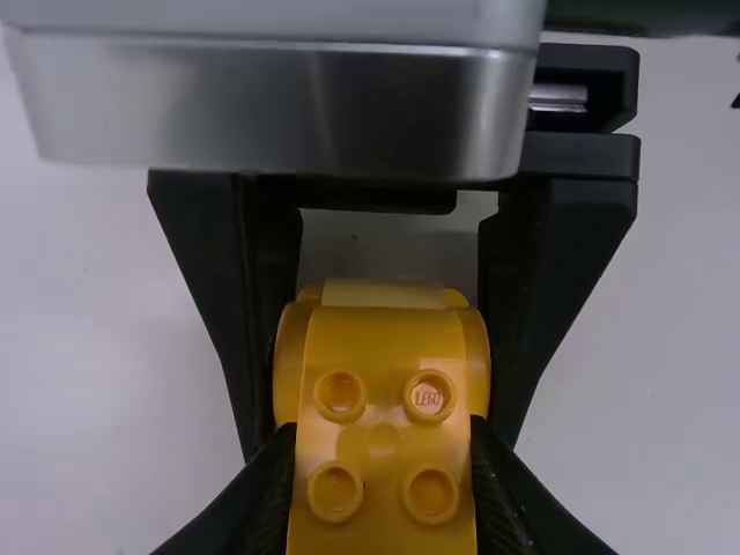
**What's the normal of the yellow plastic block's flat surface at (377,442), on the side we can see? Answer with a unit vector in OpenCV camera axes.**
(-0.03, -0.39, -0.92)

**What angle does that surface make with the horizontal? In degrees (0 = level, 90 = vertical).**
4°

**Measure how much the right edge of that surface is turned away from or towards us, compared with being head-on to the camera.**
1° towards

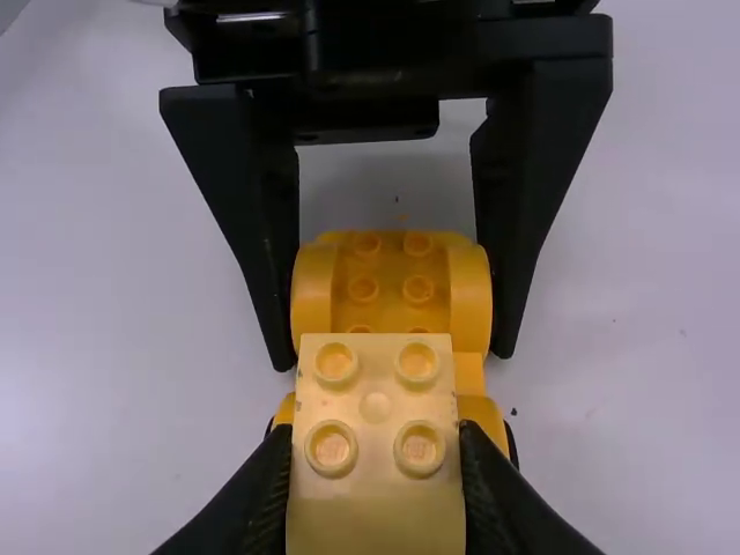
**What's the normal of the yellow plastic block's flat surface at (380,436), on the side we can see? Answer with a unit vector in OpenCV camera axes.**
(-0.05, -0.52, -0.85)

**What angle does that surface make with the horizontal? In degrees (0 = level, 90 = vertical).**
1°

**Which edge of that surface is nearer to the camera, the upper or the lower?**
lower

